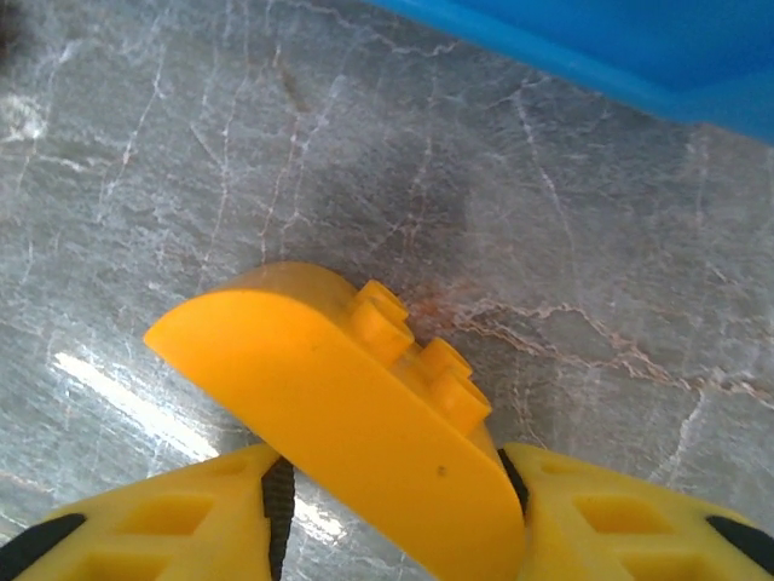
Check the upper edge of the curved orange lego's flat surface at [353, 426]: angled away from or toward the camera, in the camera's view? toward the camera
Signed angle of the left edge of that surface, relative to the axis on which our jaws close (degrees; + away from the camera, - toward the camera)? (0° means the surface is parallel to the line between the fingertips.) -2
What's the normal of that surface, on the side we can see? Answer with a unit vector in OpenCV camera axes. (0.03, 0.15, -0.99)
